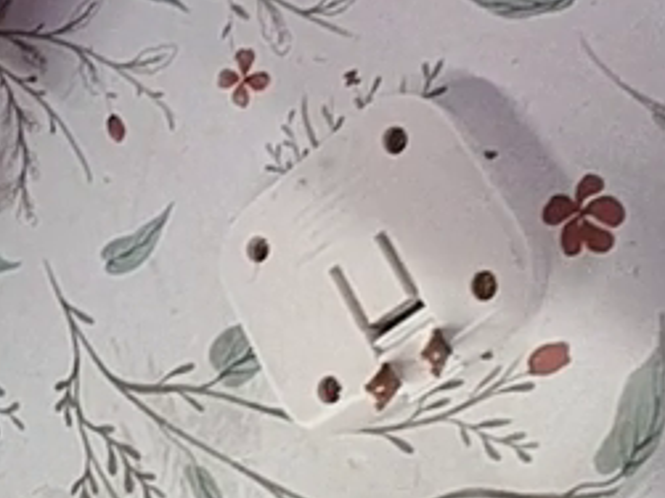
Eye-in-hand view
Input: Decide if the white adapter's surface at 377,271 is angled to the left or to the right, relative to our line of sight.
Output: left
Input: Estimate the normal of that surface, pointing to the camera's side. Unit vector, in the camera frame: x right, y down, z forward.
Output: [-0.39, -0.04, -0.92]
